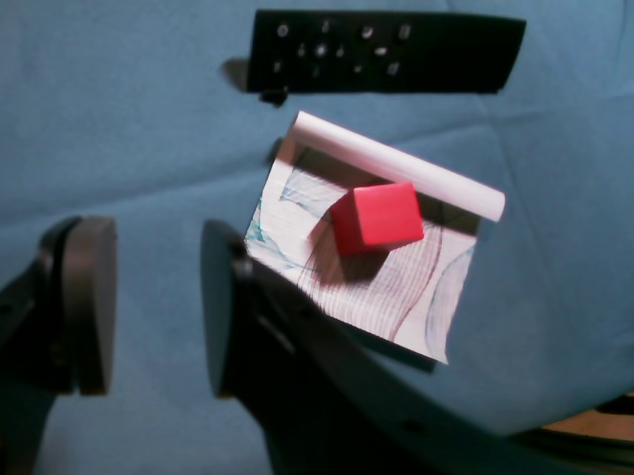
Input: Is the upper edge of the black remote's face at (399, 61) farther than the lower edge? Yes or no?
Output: No
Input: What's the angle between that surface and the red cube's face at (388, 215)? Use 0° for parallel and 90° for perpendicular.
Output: 37°
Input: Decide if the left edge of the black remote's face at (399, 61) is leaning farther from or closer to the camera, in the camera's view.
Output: Closer to the camera
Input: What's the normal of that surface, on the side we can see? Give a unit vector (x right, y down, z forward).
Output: (0.32, 0.50, -0.81)
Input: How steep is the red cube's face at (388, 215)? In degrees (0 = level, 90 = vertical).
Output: 7°
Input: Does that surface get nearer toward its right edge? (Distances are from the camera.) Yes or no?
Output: No
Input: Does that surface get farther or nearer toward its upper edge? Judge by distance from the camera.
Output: Farther
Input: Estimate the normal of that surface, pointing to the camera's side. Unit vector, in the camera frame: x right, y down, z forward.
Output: (0.31, -0.13, -0.94)
